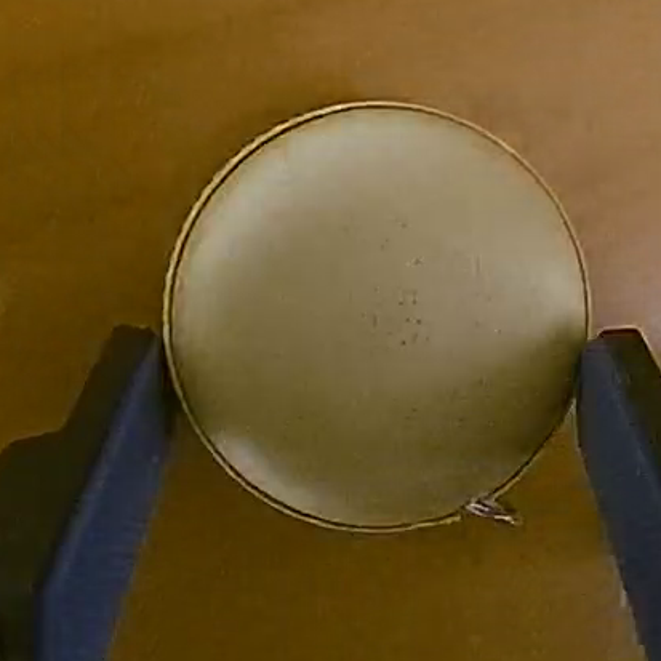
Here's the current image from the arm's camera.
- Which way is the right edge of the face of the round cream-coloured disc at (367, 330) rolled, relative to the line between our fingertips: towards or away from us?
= away
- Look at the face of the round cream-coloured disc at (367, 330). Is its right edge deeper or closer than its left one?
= deeper
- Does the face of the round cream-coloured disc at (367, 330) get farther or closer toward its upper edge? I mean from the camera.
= closer
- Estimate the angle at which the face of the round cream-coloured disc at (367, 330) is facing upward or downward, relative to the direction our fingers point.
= up by 20°
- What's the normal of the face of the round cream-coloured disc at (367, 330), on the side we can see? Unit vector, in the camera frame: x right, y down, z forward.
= (0.17, 0.14, -0.97)
